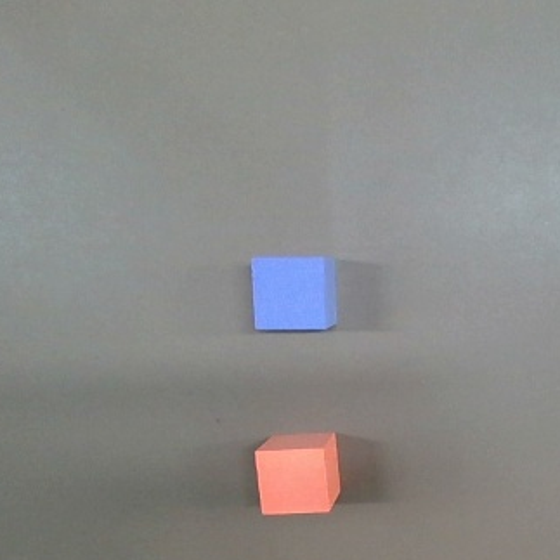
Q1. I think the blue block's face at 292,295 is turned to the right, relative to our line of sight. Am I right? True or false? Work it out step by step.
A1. Normal (right, down, forward): [-0.25, 0.04, -0.97]
Result: False.

